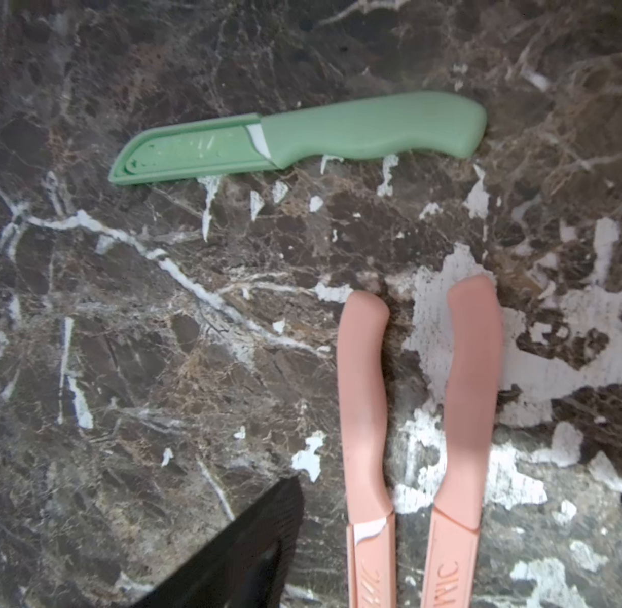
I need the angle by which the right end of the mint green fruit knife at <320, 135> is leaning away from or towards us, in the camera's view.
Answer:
42 deg towards.
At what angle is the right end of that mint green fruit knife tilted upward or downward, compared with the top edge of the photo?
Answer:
7 deg up.
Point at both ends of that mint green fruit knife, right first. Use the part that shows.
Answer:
<486, 114> and <100, 162>
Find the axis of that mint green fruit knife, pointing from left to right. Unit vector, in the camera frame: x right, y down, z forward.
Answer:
x=0.78, y=0.02, z=-0.62
